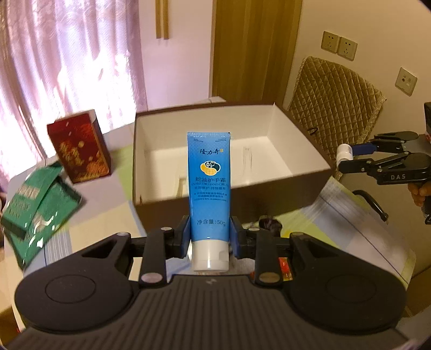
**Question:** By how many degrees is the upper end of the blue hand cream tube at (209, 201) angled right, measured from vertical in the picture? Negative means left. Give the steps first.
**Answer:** Ends: upper (207, 131); lower (211, 271)
Result: -1

